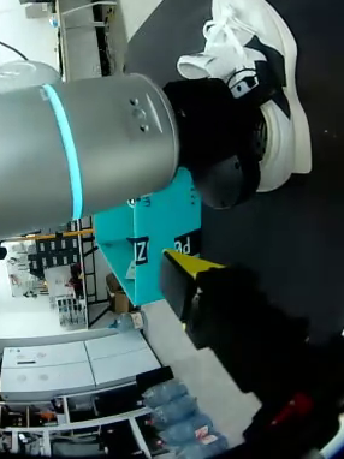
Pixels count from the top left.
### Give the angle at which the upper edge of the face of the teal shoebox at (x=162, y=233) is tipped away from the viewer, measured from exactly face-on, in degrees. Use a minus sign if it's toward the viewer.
-19

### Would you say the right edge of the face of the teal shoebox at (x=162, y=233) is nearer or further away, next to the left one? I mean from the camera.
Further away.

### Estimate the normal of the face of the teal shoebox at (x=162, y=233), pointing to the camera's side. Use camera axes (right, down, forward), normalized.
[0.50, 0.27, -0.82]

